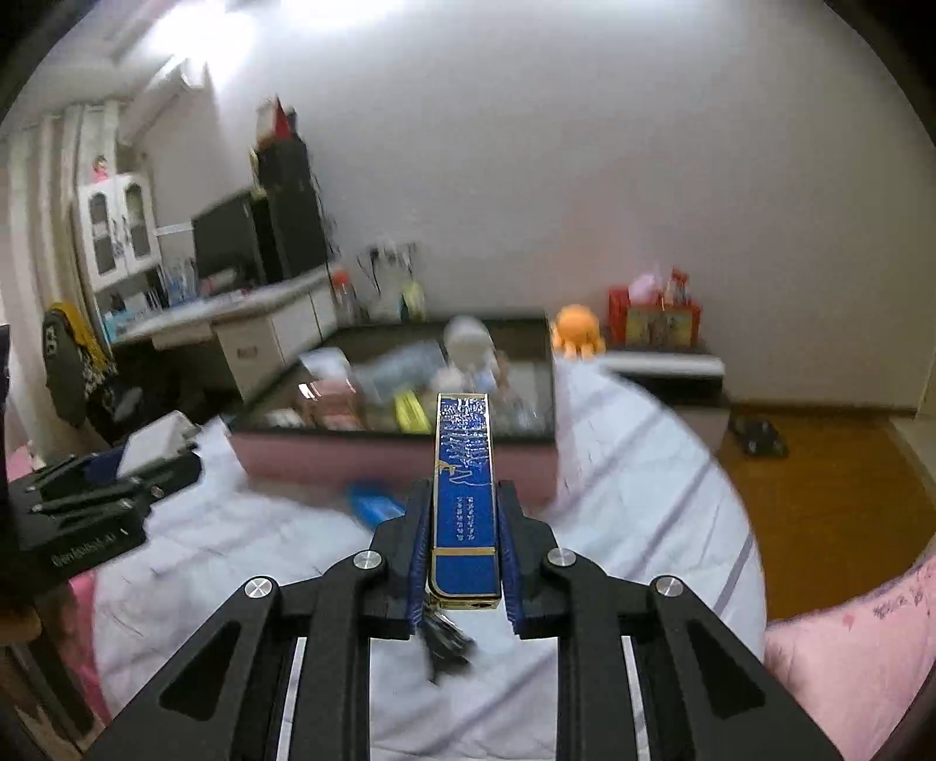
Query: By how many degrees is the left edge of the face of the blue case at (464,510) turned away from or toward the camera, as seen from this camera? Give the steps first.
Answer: Normal (right, down, forward): (0.02, -0.79, -0.62)
Result: 1 deg toward
